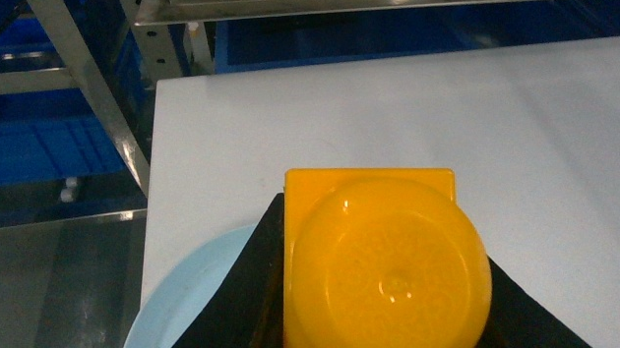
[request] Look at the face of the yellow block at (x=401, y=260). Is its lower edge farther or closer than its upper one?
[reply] Closer.
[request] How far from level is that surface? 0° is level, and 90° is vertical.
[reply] 10°.
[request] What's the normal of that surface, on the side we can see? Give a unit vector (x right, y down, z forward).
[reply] x=-0.01, y=-0.35, z=-0.94
